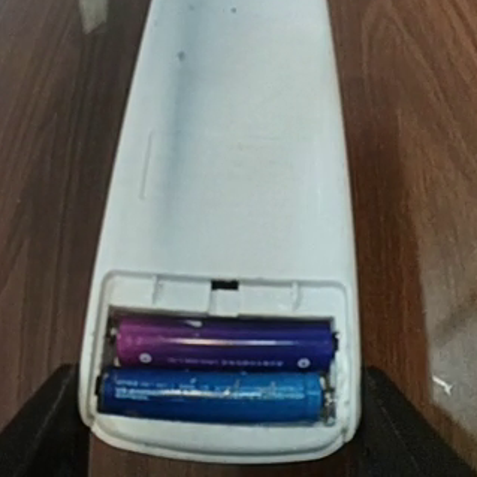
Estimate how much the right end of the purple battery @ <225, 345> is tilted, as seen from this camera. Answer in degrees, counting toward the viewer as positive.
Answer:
1
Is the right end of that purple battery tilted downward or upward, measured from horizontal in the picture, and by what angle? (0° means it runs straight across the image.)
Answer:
2° downward.
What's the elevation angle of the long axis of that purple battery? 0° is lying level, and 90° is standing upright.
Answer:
29°.
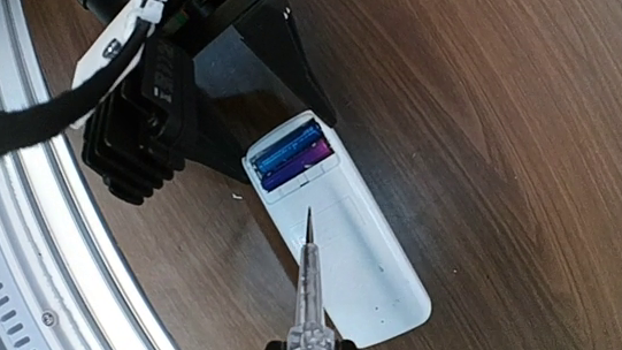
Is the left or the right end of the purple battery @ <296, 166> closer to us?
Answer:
The right end.
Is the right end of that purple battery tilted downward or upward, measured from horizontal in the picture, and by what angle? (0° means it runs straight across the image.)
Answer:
33° upward.
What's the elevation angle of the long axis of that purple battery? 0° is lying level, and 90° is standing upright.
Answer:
26°.
